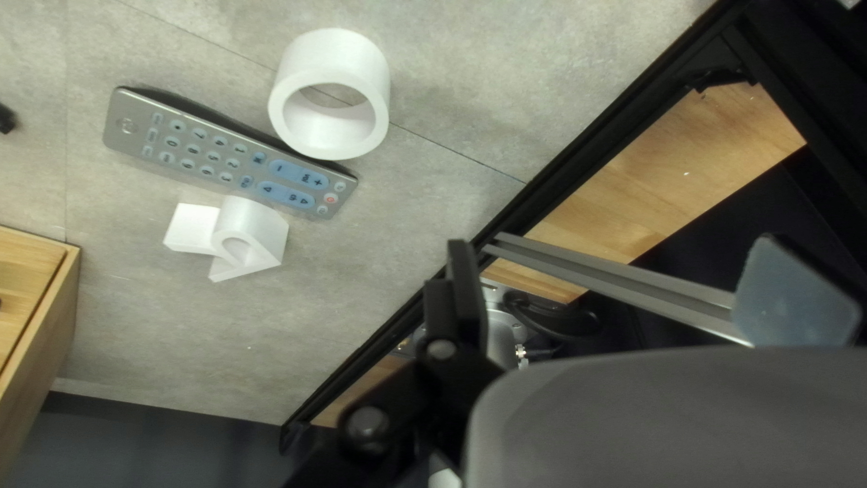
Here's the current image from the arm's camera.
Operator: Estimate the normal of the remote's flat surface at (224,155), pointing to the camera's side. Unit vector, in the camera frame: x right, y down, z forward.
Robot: [0.11, 0.78, -0.62]
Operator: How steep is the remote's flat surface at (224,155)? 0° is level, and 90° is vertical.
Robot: 5°
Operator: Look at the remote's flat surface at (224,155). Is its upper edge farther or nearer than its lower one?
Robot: Nearer
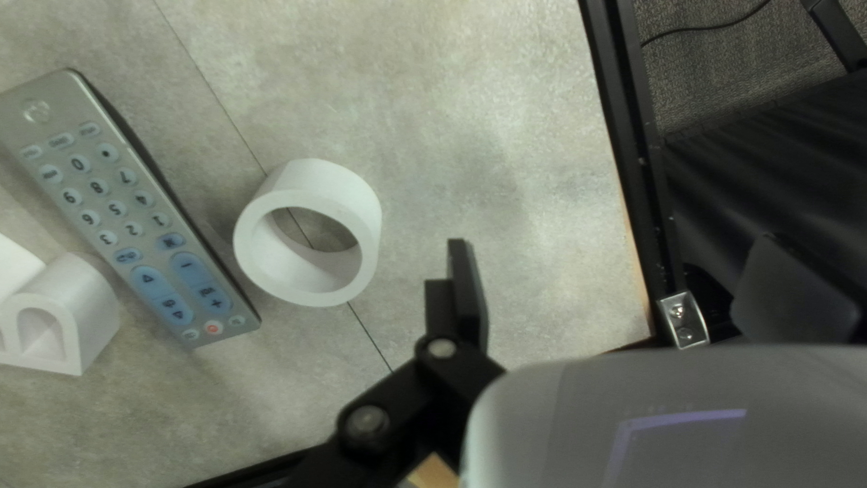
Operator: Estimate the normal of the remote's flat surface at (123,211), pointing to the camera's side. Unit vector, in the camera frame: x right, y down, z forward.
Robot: [0.09, 0.54, -0.84]
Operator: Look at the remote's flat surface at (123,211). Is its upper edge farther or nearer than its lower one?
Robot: Nearer
